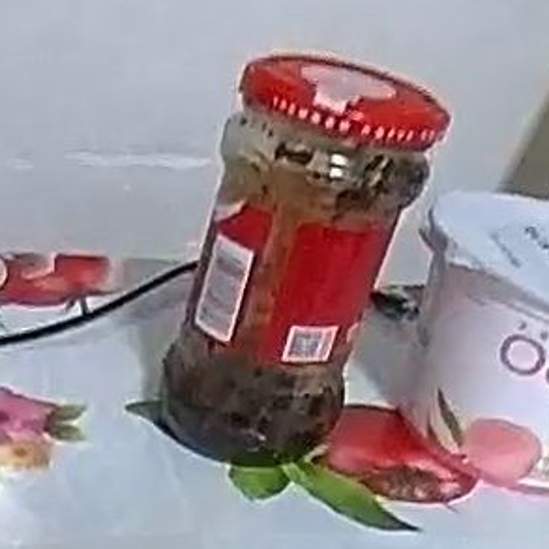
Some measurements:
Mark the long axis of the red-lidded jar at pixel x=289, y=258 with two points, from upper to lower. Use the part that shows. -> x=353, y=59 and x=233, y=461
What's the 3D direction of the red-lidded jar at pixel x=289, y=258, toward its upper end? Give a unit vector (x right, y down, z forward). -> (0.22, -0.89, -0.40)
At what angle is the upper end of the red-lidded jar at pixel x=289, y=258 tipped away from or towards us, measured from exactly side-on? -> 24 degrees towards us
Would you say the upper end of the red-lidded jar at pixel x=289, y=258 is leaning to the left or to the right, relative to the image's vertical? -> To the right
